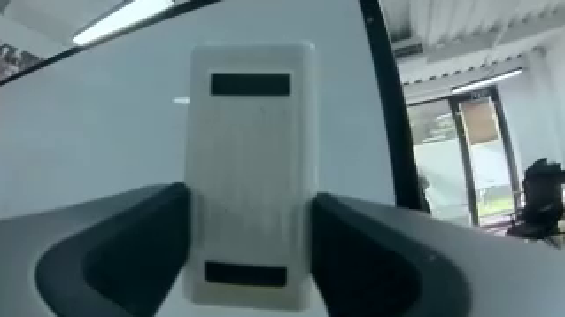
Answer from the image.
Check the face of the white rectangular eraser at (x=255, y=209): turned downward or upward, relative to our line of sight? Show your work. Normal (right, down, forward): x=-0.02, y=0.21, z=-0.98
Result: Downward.
